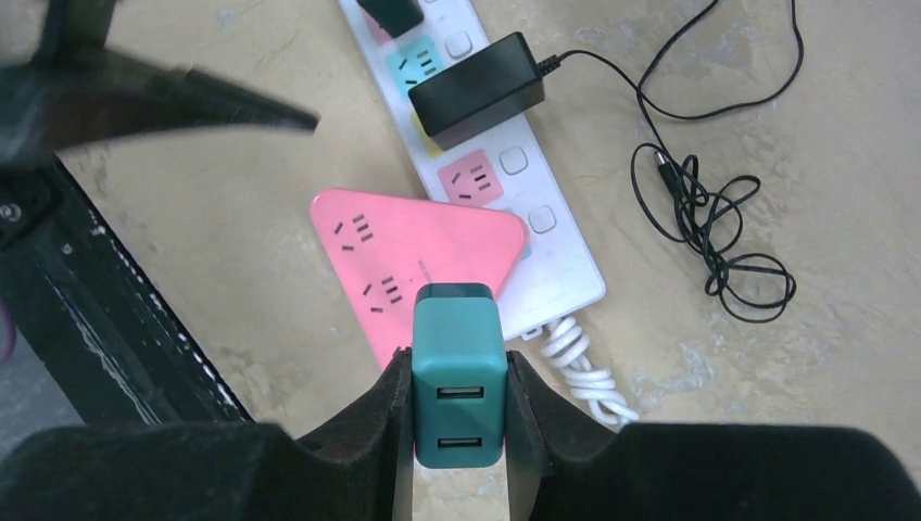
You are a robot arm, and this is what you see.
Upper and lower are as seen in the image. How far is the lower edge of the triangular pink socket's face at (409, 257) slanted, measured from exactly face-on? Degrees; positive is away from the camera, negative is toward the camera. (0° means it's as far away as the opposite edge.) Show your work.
Normal (right, down, forward): [-0.19, 0.03, -0.98]
Result: 2

